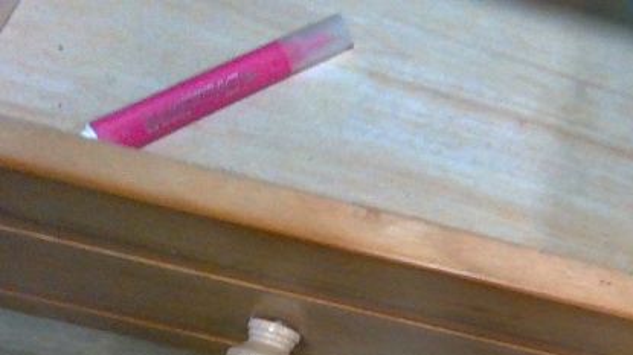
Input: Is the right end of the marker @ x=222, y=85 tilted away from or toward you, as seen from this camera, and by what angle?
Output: 13 deg away from me
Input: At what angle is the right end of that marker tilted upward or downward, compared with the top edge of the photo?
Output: 25 deg upward
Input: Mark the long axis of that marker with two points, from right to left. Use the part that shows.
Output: x=346, y=28 and x=91, y=147
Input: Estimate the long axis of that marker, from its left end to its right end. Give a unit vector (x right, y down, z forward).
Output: (0.84, -0.48, 0.26)
